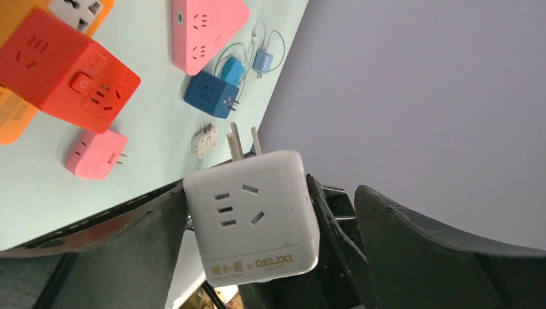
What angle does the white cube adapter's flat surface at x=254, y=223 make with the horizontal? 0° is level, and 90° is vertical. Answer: 84 deg
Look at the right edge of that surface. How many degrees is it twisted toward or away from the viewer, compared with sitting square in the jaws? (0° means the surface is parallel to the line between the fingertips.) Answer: toward by 9 deg
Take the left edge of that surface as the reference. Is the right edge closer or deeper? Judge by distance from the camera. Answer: closer
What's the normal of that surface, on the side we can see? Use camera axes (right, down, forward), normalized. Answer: x=-0.16, y=0.02, z=-0.99
